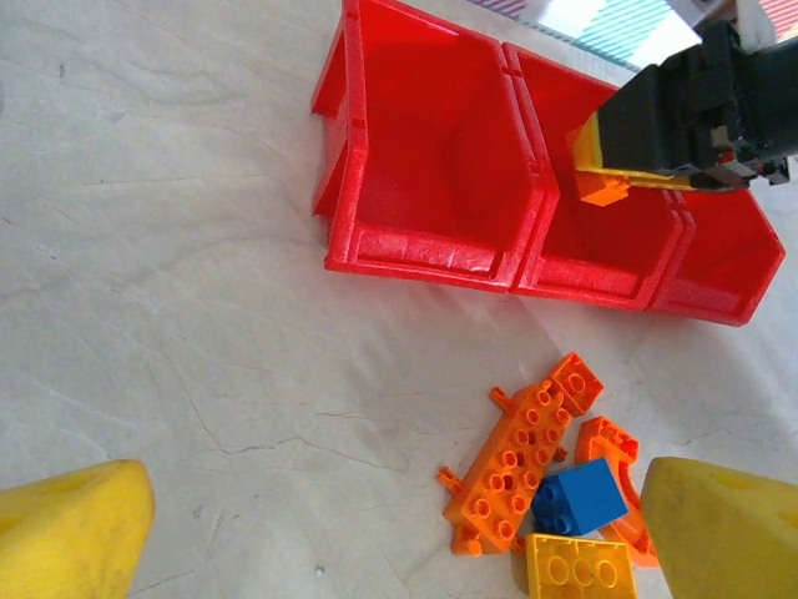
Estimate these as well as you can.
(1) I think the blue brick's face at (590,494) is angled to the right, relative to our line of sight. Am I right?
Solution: Yep.
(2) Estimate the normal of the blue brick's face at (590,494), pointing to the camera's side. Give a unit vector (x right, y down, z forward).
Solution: x=0.39, y=-0.47, z=-0.79
